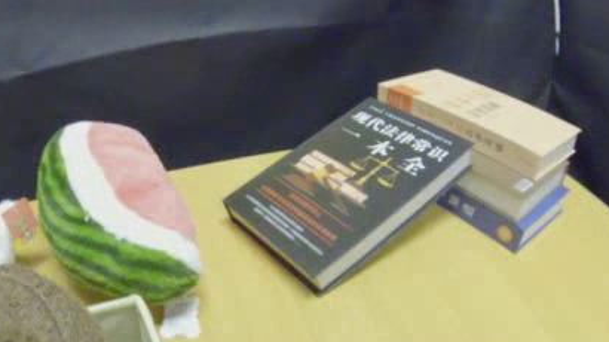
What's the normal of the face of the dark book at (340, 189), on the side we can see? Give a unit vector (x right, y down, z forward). [-0.20, -0.70, -0.68]
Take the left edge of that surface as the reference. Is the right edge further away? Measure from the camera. no
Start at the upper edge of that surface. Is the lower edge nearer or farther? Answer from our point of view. nearer
